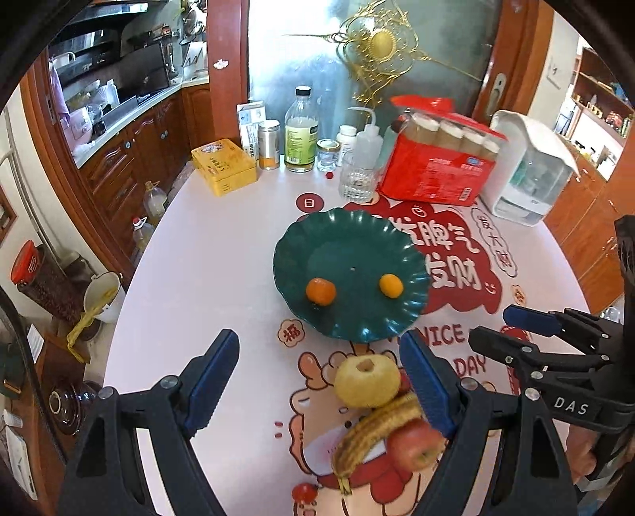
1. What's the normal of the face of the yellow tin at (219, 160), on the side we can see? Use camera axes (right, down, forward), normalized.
(0.09, -0.62, -0.78)
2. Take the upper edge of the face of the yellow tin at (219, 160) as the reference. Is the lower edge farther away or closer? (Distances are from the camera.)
Closer.
